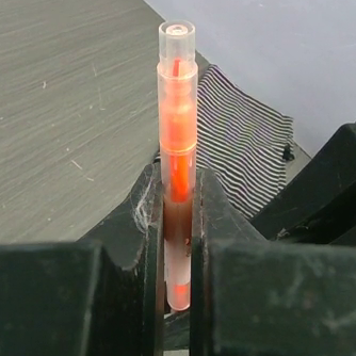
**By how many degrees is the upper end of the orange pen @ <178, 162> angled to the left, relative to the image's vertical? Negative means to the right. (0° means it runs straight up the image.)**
0

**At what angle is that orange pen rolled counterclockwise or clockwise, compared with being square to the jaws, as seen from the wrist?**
0 deg

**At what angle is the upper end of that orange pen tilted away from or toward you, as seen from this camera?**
41 deg toward

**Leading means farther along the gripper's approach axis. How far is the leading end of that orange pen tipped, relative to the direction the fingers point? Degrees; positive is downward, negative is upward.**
-71

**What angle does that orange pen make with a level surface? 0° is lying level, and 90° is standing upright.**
61 deg

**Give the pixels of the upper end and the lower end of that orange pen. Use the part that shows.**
<179, 21> and <177, 310>

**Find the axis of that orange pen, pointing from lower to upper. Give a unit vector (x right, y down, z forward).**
(0.00, -0.79, -0.62)

